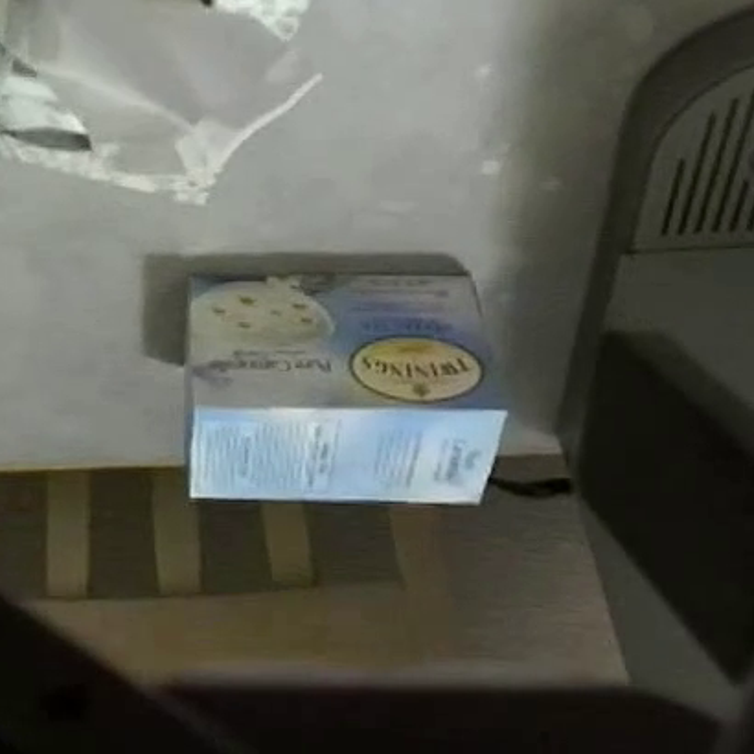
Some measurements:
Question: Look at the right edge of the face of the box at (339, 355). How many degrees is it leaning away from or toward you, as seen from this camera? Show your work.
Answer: Normal (right, down, forward): [0.10, -0.63, -0.77]
Result: 6° away from me

